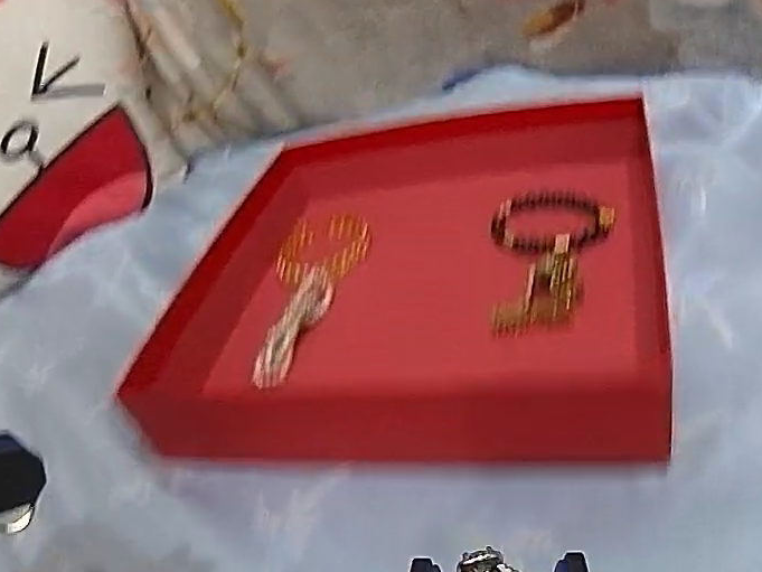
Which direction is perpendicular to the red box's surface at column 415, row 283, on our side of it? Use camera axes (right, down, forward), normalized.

[-0.30, -0.77, -0.57]

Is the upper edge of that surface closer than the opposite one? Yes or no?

No.

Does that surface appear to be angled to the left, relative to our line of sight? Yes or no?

Yes.

